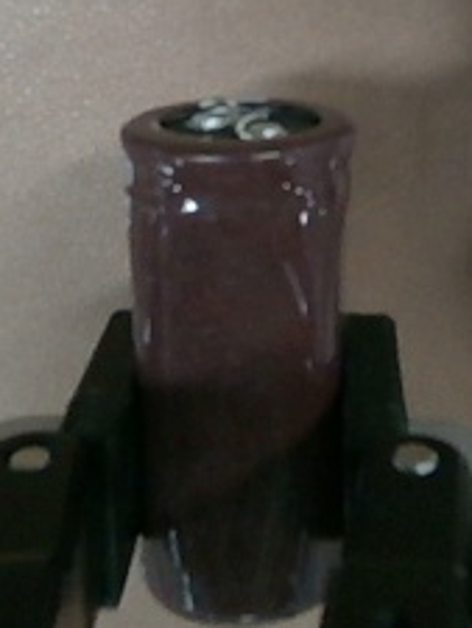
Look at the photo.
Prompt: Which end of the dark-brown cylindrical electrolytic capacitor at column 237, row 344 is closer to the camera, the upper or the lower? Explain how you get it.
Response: Ends: upper column 233, row 99; lower column 241, row 621
Axis, lower to upper (right, down, forward): [-0.02, -0.93, -0.36]
Result: upper

